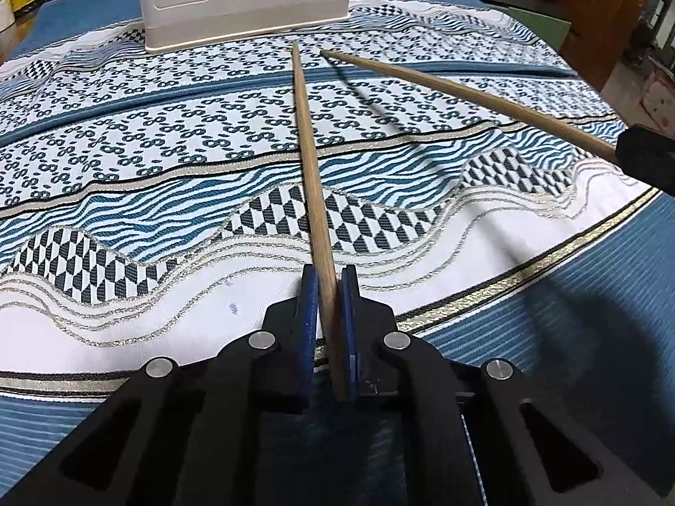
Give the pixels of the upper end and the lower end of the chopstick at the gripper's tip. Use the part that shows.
<294, 41> and <342, 399>
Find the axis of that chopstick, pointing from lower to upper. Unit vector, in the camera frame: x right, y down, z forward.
[-0.14, -0.88, 0.45]
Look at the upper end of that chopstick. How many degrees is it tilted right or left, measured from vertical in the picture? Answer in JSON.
{"direction": "left", "degrees": 8}
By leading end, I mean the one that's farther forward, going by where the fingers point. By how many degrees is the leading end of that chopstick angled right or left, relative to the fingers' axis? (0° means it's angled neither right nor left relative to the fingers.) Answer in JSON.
{"direction": "left", "degrees": 9}
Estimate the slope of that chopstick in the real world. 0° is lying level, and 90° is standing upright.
1°
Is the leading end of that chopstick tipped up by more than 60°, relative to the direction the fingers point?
No
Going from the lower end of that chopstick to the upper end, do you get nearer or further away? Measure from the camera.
Further away
